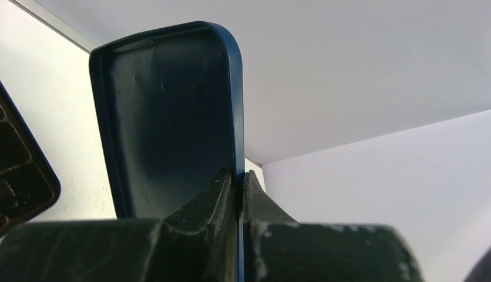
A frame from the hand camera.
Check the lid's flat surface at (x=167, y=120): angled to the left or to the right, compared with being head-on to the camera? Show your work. Normal (right, down, forward): [-0.41, 0.16, -0.90]
Result: left
